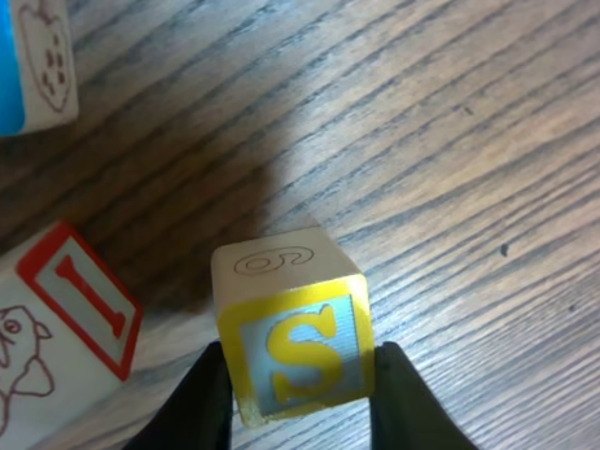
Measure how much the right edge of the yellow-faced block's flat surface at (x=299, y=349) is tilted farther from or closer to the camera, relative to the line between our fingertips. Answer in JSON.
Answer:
{"direction": "farther", "degrees": 8}
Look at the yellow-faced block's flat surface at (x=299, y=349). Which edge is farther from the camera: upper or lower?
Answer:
the lower edge
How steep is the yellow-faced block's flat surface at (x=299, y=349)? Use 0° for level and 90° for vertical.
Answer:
5 degrees
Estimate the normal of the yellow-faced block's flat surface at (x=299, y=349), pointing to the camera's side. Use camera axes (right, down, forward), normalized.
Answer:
(0.15, 0.25, -0.96)
